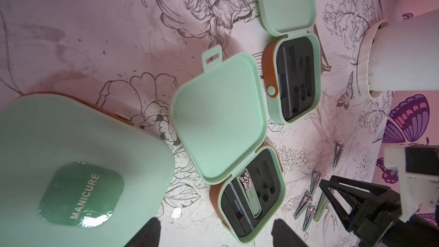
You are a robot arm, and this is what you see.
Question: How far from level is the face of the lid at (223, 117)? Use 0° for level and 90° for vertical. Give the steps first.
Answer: Normal (right, down, forward): x=0.57, y=0.15, z=-0.81
Up: x=0.53, y=0.08, z=-0.84
Result: 5°.

